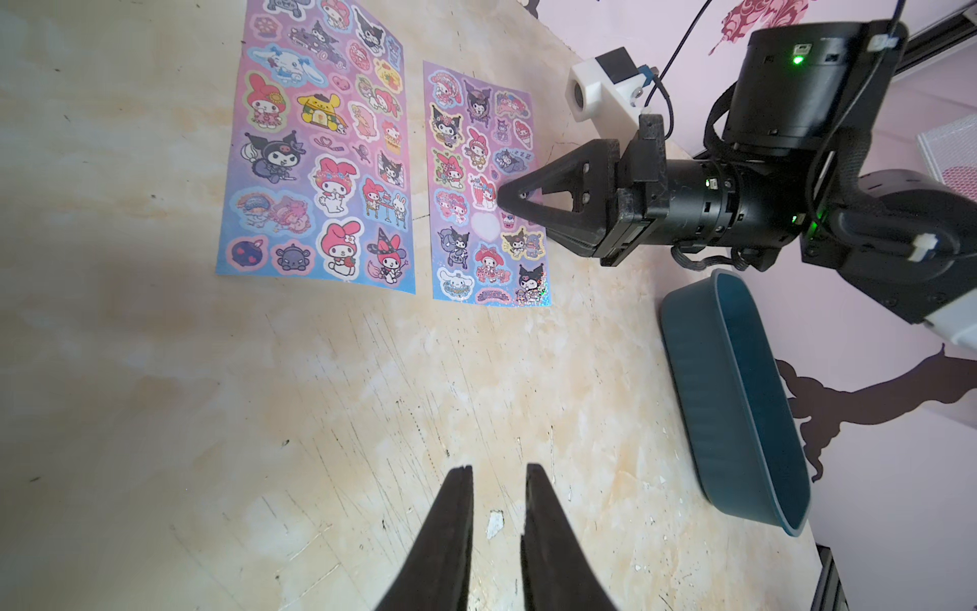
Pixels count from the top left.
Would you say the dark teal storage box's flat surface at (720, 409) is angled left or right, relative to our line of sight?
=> Left
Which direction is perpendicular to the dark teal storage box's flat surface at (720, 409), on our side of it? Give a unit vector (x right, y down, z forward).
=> [-0.86, 0.01, -0.51]
